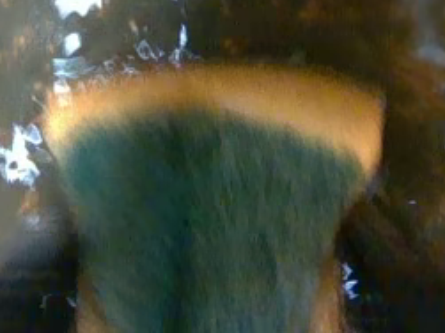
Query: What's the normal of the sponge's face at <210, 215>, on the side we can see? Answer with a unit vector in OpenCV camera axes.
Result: x=-0.03, y=0.27, z=-0.96
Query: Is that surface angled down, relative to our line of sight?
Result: Yep.
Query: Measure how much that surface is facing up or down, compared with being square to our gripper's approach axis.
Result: 24° up.
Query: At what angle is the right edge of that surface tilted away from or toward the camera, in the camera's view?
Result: 3° toward.
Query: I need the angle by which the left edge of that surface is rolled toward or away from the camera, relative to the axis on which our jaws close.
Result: 2° away.
